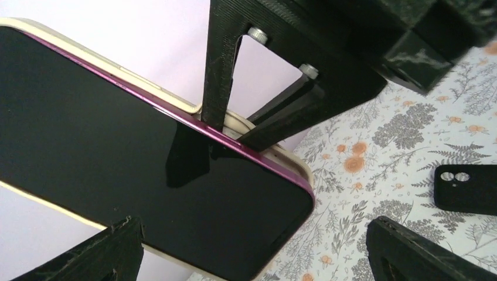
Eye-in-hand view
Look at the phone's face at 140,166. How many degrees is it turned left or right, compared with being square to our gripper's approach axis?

2 degrees left

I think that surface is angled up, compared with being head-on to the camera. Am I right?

nope

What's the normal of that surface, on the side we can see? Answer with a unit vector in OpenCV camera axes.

x=-0.04, y=0.42, z=-0.91

